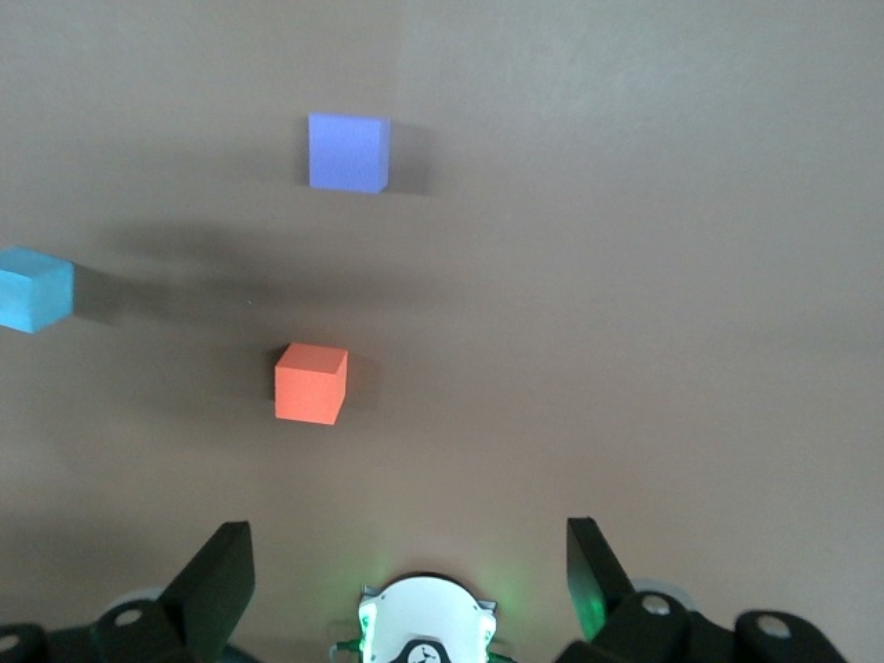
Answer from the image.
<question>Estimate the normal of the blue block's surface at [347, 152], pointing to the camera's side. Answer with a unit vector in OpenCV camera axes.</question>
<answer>x=-0.07, y=0.40, z=-0.92</answer>
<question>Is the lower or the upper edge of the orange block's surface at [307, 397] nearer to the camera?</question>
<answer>upper</answer>
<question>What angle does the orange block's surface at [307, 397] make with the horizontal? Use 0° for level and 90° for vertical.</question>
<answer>2 degrees</answer>
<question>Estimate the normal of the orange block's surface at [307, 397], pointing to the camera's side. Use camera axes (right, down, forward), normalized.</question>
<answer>x=-0.05, y=0.35, z=-0.93</answer>
